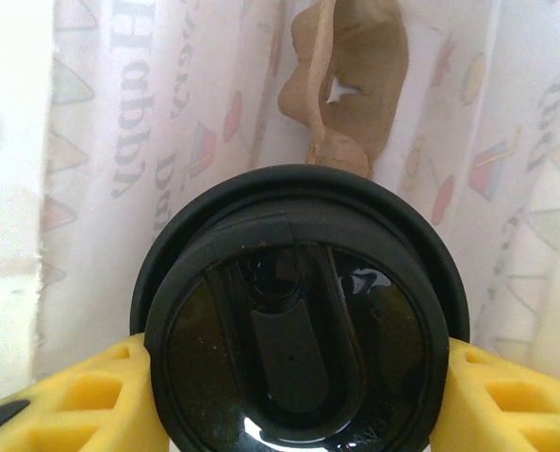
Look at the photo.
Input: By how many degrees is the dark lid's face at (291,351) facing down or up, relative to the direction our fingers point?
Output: 20 deg up
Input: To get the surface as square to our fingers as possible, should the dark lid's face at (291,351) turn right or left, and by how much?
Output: 0 deg
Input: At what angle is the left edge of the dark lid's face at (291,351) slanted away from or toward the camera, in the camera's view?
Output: 2 deg away
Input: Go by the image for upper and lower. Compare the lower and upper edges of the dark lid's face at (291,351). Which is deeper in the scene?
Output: lower
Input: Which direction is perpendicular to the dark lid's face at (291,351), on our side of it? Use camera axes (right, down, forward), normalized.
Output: (-0.07, 0.10, -0.99)
